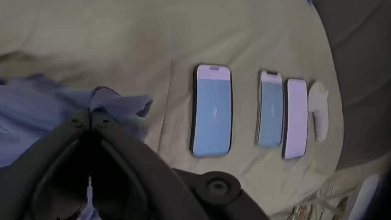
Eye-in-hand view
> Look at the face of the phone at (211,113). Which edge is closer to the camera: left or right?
the left edge
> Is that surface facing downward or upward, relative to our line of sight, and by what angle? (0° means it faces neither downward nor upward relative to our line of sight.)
7 deg upward
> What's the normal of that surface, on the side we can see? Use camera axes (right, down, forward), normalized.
[0.44, -0.12, -0.89]
